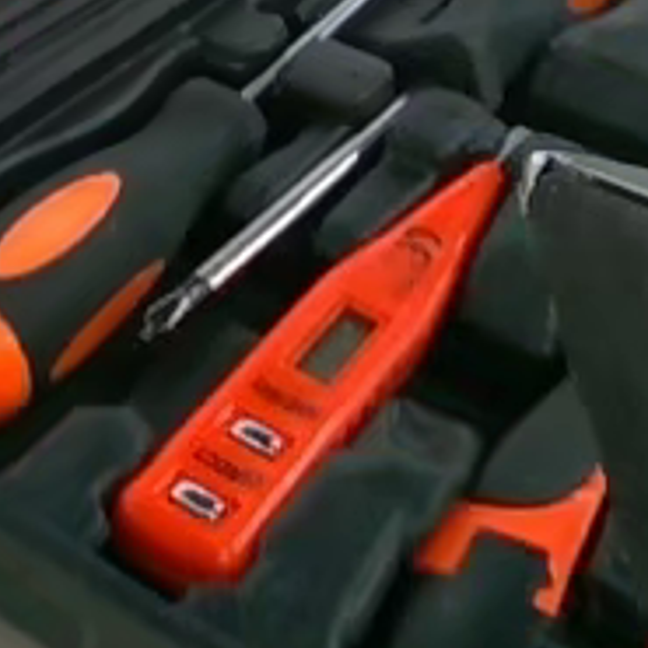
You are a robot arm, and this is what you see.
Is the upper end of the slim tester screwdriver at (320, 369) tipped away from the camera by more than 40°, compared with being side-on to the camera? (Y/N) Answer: Y
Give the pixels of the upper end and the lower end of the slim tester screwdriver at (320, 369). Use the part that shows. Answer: (503, 166) and (138, 569)
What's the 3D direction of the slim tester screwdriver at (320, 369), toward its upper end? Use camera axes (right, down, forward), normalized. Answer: (0.45, -0.49, 0.74)
